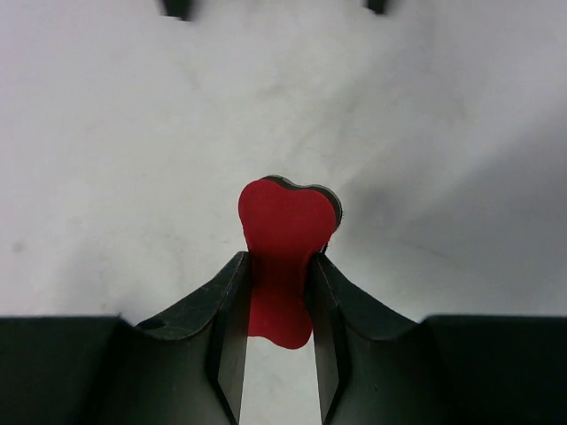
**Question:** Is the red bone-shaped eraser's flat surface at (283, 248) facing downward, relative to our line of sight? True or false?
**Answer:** true

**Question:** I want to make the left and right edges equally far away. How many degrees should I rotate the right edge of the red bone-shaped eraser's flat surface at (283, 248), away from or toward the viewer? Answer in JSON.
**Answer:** {"turn": "away", "degrees": 11}

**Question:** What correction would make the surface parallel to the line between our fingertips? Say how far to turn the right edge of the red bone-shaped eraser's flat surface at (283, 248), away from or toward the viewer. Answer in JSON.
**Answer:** {"turn": "away", "degrees": 11}

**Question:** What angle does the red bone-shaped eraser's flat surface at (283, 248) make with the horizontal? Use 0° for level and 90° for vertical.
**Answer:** 15°

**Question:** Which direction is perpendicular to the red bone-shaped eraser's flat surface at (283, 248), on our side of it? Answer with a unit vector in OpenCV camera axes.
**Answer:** [-0.18, 0.25, -0.95]

